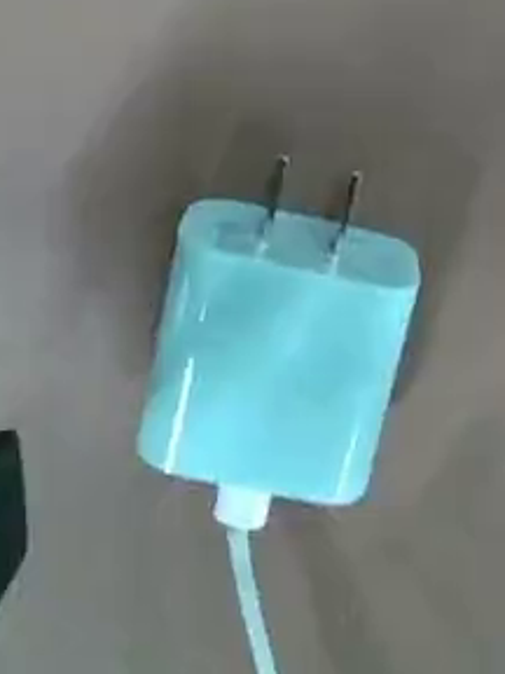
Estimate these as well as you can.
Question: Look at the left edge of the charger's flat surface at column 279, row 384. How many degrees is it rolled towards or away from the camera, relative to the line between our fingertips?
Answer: towards by 1 degree

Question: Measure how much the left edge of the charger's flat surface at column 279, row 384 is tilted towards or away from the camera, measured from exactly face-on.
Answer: away by 3 degrees

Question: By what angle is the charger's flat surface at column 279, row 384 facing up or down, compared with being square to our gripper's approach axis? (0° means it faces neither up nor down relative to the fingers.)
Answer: down by 4 degrees

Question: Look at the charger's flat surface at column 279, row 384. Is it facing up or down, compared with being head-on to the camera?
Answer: down

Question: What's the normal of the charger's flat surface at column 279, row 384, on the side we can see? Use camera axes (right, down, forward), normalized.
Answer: x=-0.08, y=0.41, z=-0.91

